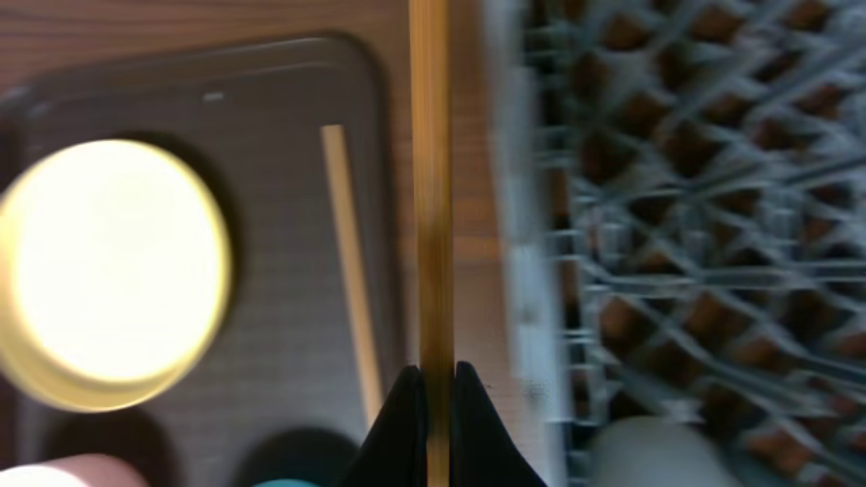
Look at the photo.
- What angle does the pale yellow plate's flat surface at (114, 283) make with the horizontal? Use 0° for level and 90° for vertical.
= 2 degrees
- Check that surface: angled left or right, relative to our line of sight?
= left
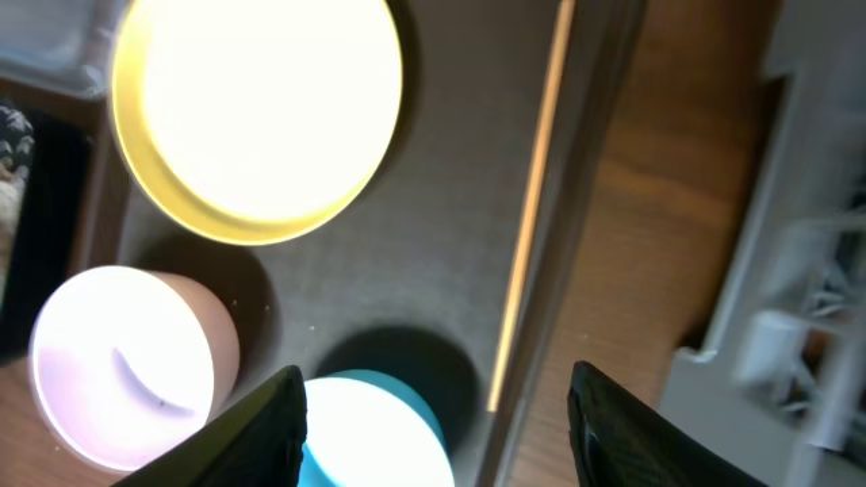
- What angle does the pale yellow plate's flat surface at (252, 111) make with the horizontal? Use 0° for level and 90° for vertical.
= 0 degrees
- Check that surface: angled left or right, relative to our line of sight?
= left
